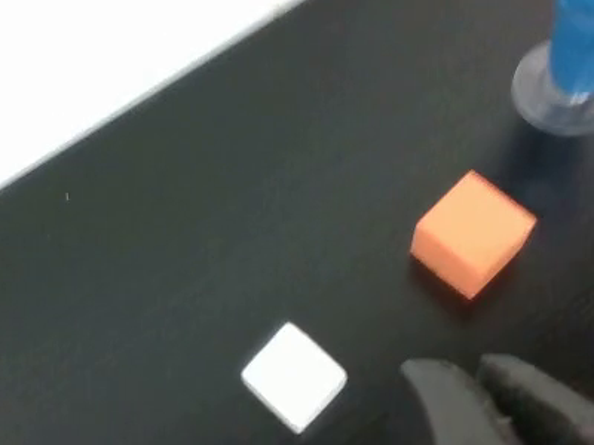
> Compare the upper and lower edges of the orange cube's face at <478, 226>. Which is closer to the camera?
the lower edge
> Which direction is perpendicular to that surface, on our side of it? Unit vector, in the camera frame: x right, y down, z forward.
x=-0.15, y=-0.37, z=-0.92
